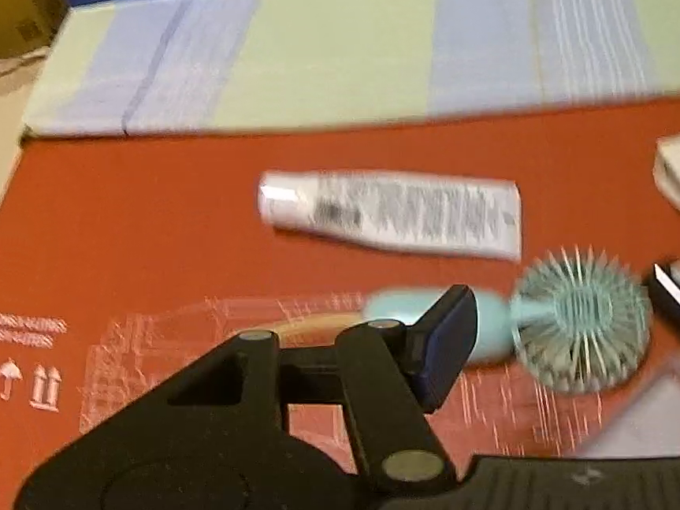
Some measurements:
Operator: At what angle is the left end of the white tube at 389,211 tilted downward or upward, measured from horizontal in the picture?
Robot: Upward by 6 deg.
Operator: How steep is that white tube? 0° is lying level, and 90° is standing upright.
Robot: 11 deg.
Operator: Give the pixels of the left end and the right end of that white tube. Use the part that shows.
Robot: 257,197 and 523,223
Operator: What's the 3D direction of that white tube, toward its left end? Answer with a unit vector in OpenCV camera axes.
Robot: [-0.99, -0.09, 0.11]
